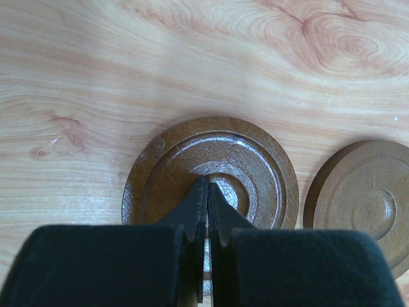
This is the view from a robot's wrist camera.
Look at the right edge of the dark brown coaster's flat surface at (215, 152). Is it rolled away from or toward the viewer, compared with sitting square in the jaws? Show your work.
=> Normal (right, down, forward): x=0.19, y=0.10, z=-0.98
Line between the fingertips: x=1.00, y=0.02, z=-0.02
Result: away
